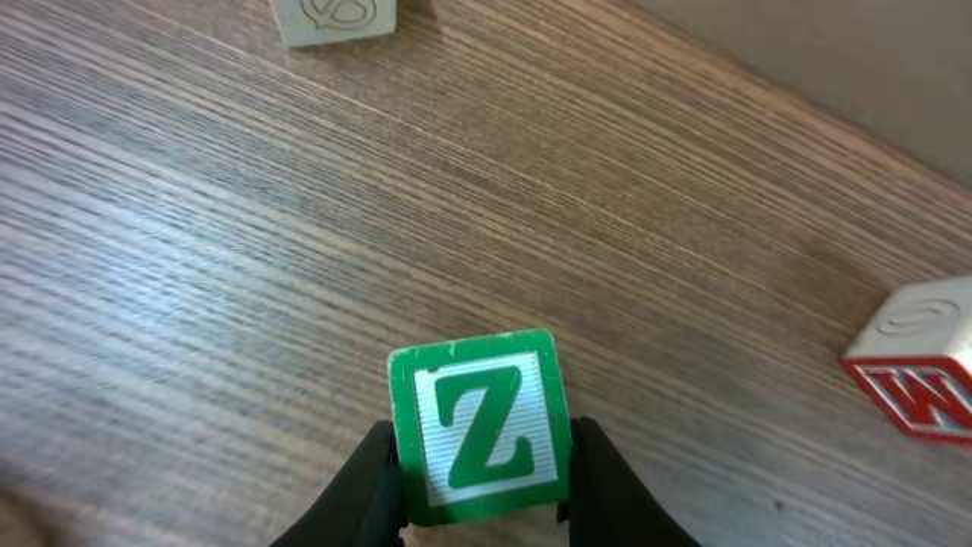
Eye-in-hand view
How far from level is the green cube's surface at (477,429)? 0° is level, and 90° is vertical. 3 degrees
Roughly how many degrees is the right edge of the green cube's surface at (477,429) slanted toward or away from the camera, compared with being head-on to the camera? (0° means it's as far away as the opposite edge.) away by 7 degrees
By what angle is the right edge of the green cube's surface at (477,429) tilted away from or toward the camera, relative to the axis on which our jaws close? away by 7 degrees
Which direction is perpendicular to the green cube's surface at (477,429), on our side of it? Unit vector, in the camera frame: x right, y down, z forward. [0.13, -0.22, -0.97]
